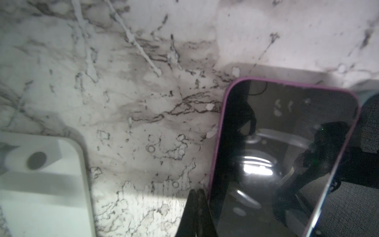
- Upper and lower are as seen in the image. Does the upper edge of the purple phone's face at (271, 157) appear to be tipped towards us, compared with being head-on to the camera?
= Yes.
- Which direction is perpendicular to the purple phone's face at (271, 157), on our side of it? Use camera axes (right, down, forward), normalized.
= (-0.11, 0.20, -0.97)
